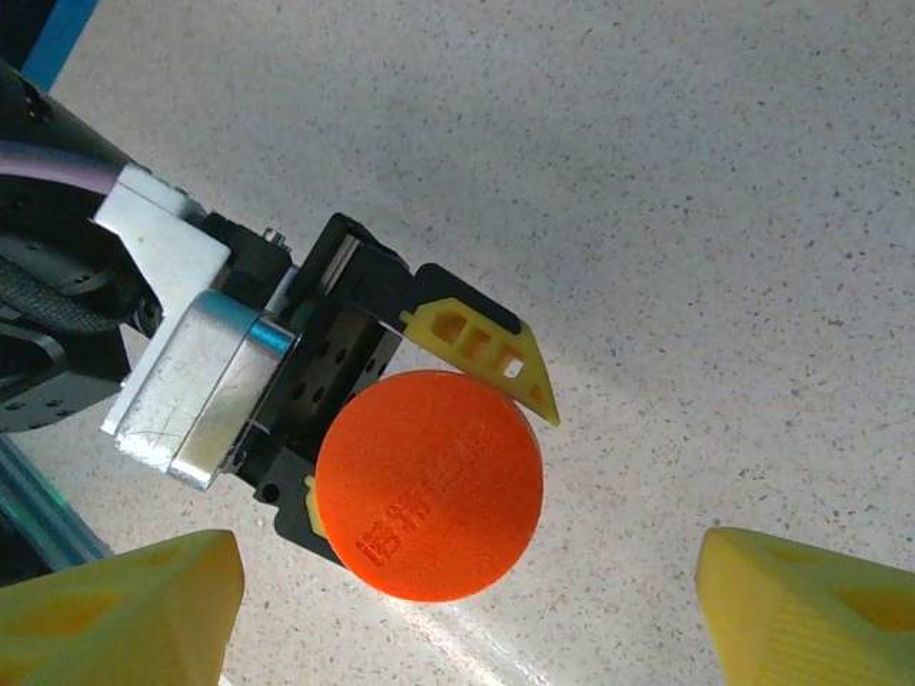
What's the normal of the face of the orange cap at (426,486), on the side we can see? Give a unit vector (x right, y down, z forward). (-0.07, -0.09, -0.99)
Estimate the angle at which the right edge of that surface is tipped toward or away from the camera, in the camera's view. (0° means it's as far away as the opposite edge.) 7° toward
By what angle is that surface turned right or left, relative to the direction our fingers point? 4° left
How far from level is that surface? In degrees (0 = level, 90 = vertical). 16°
